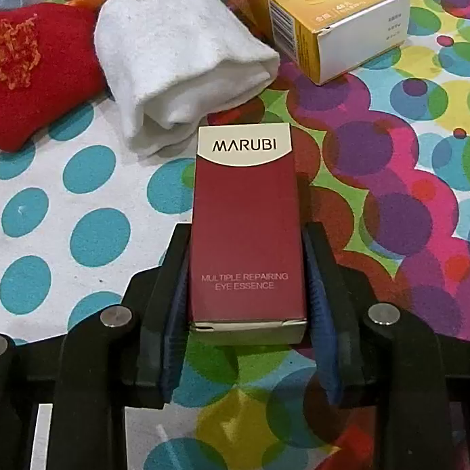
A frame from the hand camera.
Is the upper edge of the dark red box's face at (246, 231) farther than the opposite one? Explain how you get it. Normal (right, down, forward): [-0.07, -0.43, -0.90]
Result: yep
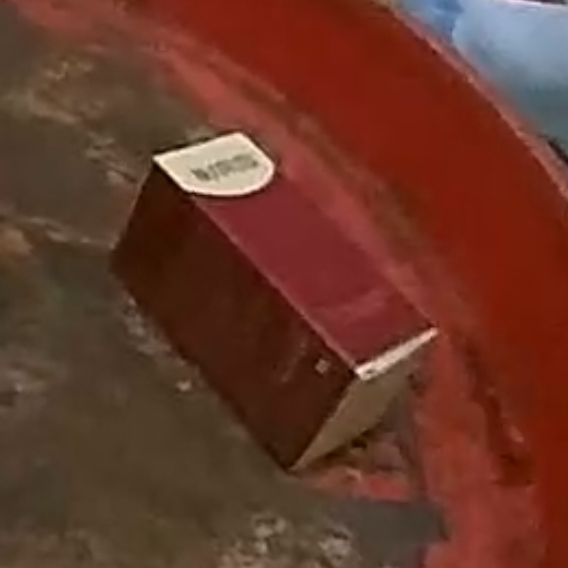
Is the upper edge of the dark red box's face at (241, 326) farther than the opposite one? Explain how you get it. Normal (right, down, forward): [-0.61, 0.22, -0.76]
Result: nope
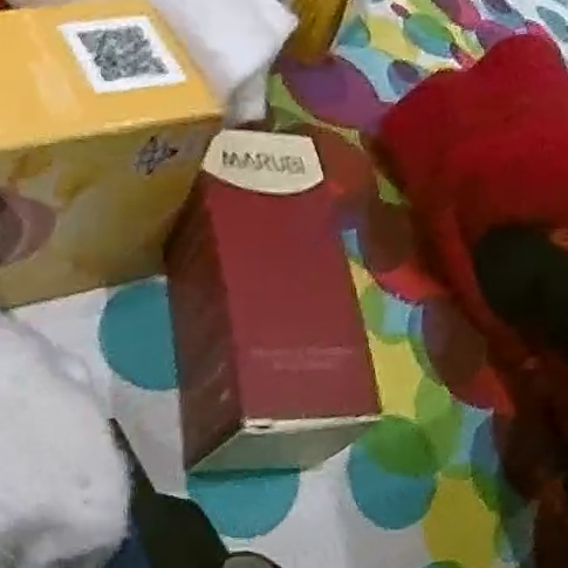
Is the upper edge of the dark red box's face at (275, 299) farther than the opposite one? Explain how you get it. Normal (right, down, forward): [0.41, -0.50, -0.76]
Result: yep
